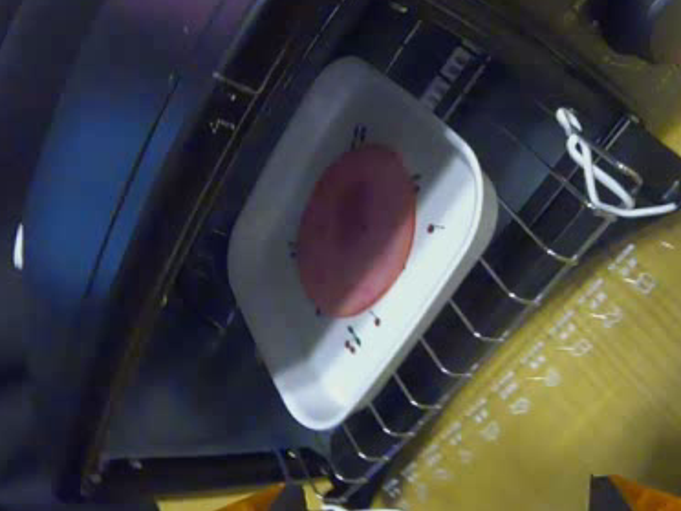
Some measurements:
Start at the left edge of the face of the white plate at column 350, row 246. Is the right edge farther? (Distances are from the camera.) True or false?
False.
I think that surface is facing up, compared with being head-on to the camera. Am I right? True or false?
True.
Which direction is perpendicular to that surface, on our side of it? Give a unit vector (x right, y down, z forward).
x=-0.77, y=-0.11, z=-0.63
